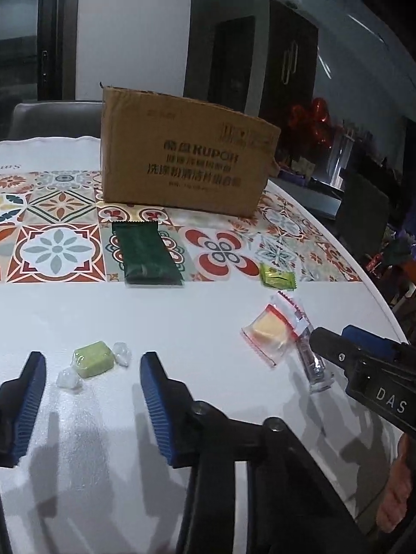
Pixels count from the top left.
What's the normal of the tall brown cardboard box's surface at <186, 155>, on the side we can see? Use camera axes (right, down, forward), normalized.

x=0.29, y=0.70, z=-0.66

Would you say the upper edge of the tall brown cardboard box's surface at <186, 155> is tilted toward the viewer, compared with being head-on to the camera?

yes

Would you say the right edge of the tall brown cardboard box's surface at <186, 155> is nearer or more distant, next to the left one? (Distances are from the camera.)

more distant

